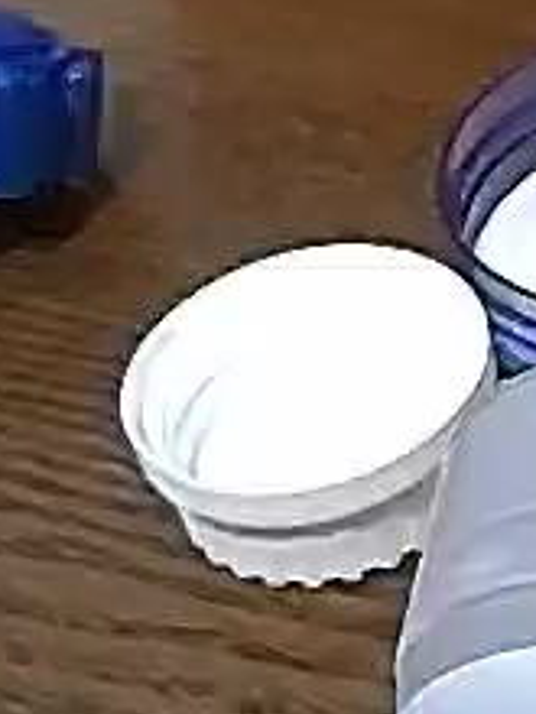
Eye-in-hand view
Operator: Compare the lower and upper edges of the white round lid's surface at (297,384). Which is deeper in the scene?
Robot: Upper
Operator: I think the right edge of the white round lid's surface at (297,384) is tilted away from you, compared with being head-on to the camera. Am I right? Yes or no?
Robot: No
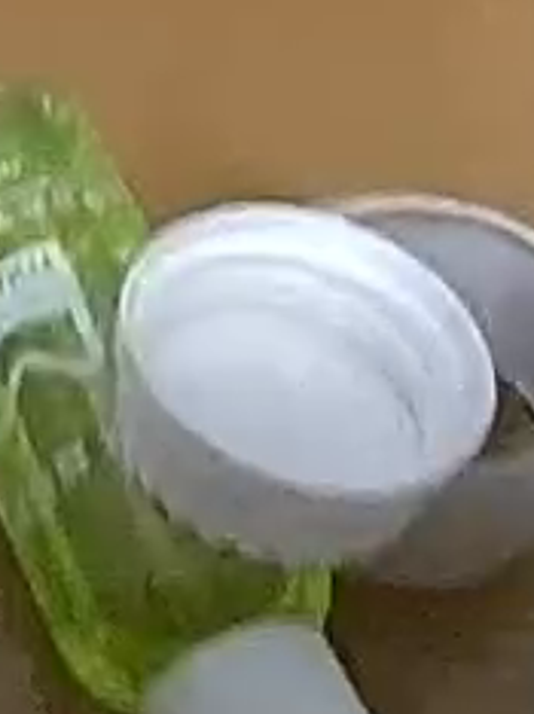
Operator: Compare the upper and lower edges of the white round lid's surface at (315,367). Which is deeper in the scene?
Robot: Upper
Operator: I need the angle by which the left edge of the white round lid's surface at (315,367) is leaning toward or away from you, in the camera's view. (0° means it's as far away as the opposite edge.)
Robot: 16° toward
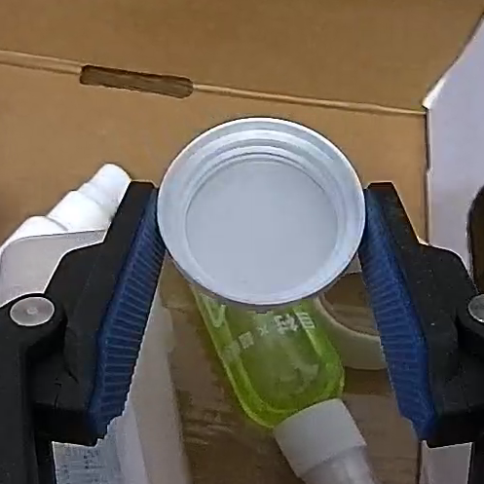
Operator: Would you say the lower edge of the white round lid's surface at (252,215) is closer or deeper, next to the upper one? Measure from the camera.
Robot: Closer
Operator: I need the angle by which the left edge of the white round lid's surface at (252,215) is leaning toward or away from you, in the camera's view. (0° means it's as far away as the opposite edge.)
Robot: 1° away
